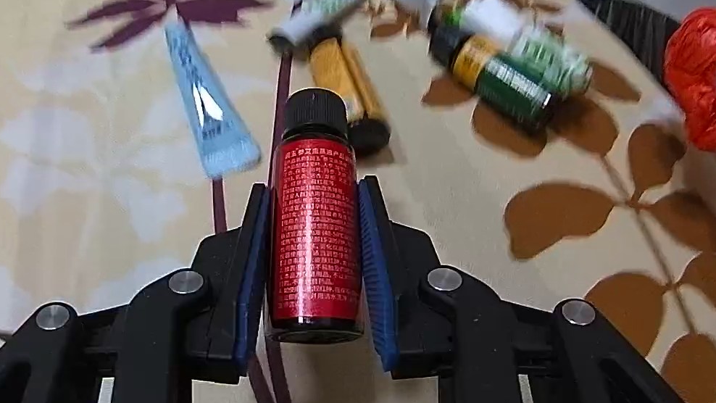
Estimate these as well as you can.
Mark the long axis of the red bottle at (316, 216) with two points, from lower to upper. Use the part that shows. (313, 343) and (318, 88)
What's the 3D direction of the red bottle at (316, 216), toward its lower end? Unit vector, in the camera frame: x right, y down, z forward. x=0.04, y=0.88, z=-0.48
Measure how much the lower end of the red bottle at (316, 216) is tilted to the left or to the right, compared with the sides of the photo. Left by 1°.
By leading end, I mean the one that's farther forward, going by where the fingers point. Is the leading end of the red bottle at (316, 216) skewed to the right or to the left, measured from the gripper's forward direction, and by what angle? Right by 2°.
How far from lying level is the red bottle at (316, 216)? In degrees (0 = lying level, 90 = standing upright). 4°.
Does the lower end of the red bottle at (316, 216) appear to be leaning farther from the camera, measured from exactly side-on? No.
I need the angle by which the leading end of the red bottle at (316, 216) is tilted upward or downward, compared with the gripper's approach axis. Up by 31°.
